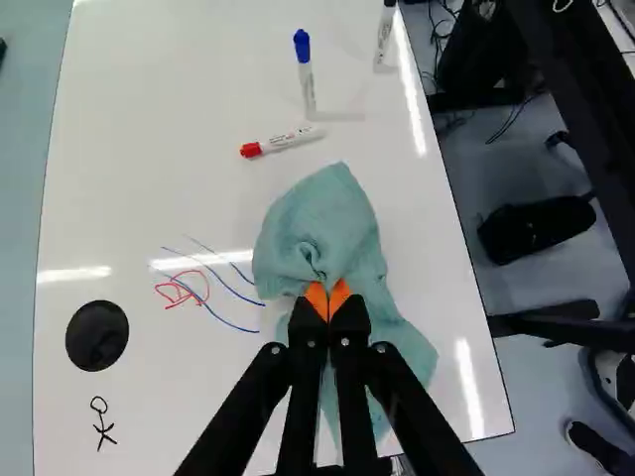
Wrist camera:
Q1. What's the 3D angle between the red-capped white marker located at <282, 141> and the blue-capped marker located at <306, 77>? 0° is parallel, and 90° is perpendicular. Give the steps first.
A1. Ends: right <324, 129>; left <241, 154>
Axis, left to right (right, down, forward): [0.95, -0.30, 0.01]
Other ends: upper <300, 29>; lower <311, 118>
Other axis, lower to upper: [-0.07, -0.23, -0.97]
Result: 90 deg

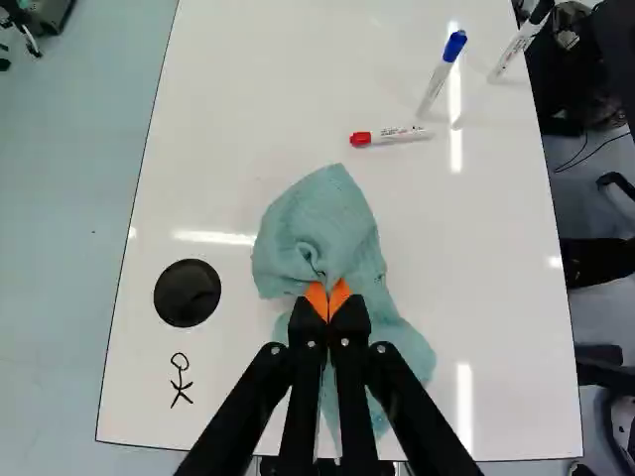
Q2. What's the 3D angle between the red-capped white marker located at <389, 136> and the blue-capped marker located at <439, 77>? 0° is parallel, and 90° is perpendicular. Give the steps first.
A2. Ends: right <433, 130>; left <349, 140>
Axis, left to right (right, down, forward): [0.99, -0.12, -0.03]
Other ends: upper <462, 29>; lower <419, 118>
Other axis, lower to upper: [-0.07, -0.23, -0.97]
Result: 89 deg

